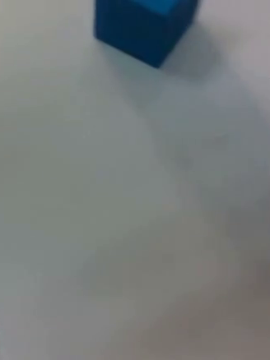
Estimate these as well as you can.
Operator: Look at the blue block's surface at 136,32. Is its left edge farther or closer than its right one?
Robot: Farther.
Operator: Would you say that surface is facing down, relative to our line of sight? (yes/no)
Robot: Yes.
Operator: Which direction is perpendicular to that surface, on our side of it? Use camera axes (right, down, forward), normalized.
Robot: x=-0.44, y=0.84, z=-0.30
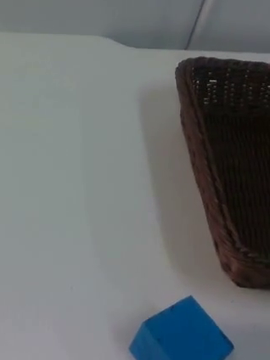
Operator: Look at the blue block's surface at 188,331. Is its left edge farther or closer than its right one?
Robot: Closer.
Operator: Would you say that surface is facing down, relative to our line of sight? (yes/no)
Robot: No.
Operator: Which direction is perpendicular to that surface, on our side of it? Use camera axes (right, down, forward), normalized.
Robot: x=0.15, y=-0.69, z=-0.71
